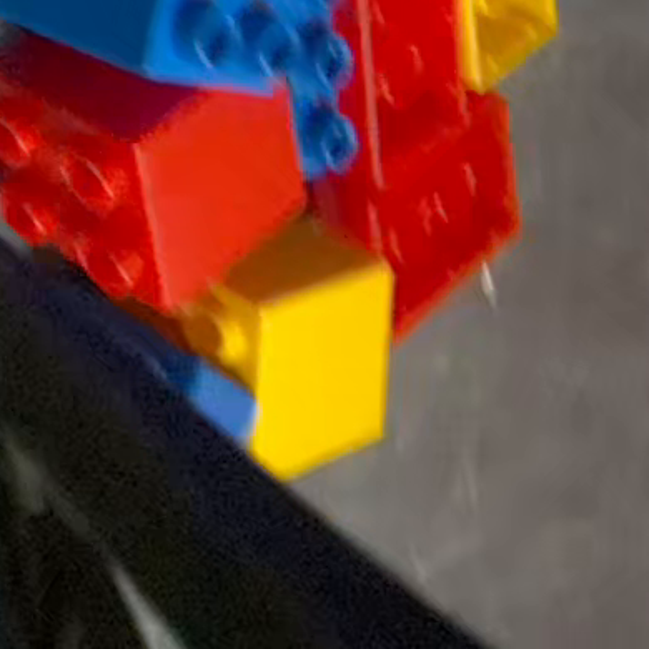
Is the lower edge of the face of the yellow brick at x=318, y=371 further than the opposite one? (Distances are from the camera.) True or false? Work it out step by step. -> Normal (right, down, forward): x=0.84, y=0.36, z=-0.41
Result: true
